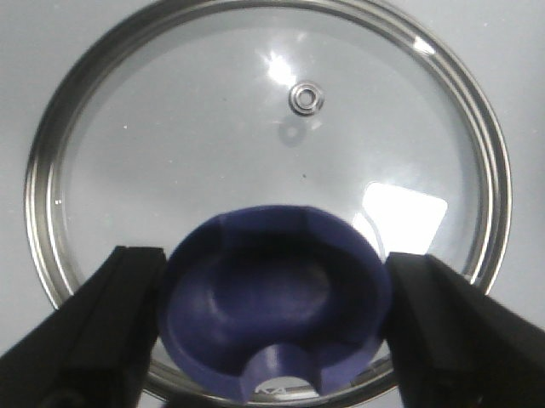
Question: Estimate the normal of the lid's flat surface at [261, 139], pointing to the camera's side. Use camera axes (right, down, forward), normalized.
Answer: [0.03, 0.36, -0.93]

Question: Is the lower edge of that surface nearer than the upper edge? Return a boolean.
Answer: false

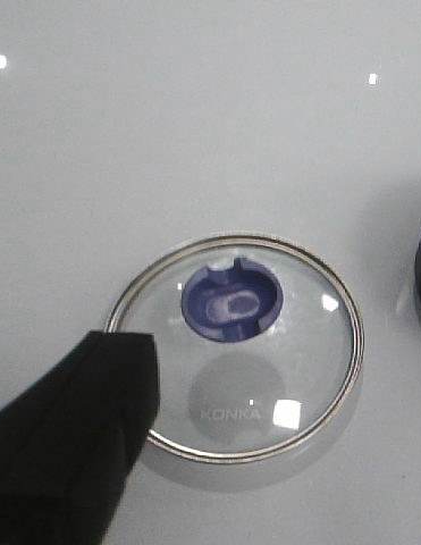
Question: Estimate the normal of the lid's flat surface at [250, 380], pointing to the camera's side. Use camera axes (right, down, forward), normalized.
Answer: [-0.08, -0.54, -0.84]

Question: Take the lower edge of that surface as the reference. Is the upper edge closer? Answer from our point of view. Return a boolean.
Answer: false

